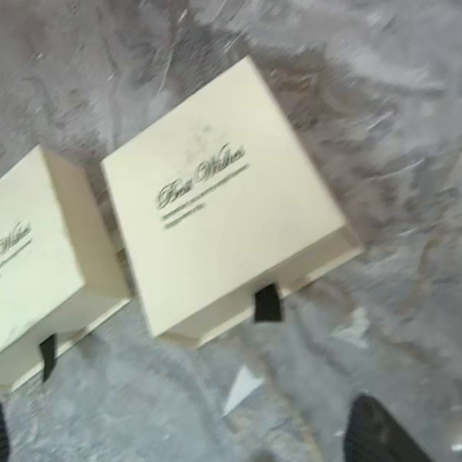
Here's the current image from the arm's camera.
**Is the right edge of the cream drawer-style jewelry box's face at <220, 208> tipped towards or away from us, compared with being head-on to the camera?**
towards us

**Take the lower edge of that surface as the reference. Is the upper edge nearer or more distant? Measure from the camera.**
more distant

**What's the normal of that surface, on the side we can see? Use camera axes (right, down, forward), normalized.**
(-0.37, -0.29, -0.88)

